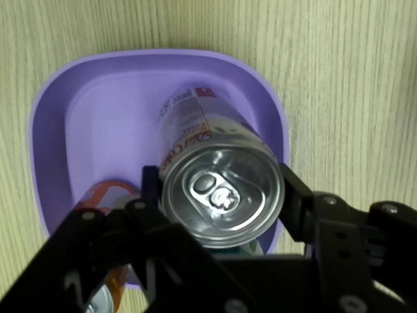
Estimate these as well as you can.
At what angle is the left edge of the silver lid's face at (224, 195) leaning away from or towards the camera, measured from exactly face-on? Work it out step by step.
Normal (right, down, forward): x=0.07, y=0.26, z=-0.96
Result: Towards by 7°.
